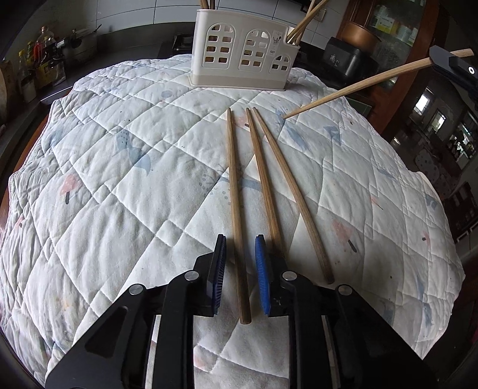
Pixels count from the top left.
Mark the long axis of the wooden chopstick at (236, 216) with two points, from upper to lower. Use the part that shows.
(229, 108) and (245, 324)
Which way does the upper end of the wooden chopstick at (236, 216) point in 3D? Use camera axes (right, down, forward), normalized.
(-0.07, -0.83, 0.55)
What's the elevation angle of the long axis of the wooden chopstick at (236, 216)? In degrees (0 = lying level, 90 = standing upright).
1 degree
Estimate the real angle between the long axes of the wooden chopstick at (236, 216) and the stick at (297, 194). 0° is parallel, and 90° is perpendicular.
8 degrees
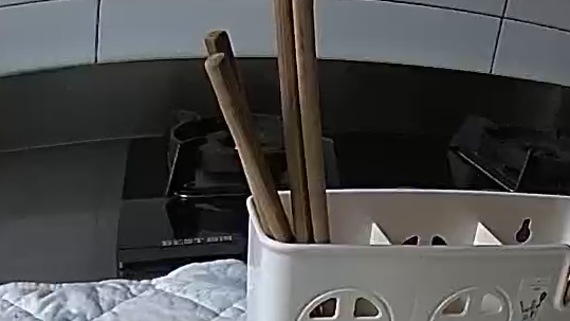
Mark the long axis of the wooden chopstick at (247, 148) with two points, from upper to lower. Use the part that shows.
(215, 53) and (282, 244)
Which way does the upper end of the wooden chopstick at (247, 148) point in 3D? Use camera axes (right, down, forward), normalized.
(-0.24, -0.76, -0.61)
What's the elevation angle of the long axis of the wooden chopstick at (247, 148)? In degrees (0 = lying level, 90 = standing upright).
63 degrees
